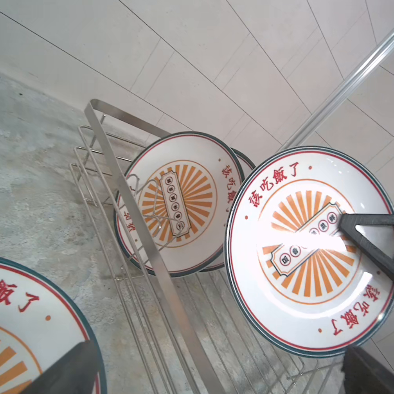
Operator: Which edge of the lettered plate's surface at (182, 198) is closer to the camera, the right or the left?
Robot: right
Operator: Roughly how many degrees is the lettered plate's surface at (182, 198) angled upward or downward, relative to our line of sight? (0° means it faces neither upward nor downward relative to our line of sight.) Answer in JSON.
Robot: {"direction": "up", "degrees": 21}
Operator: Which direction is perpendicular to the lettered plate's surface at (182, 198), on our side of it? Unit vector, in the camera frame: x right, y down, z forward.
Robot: [-0.36, -0.33, -0.87]
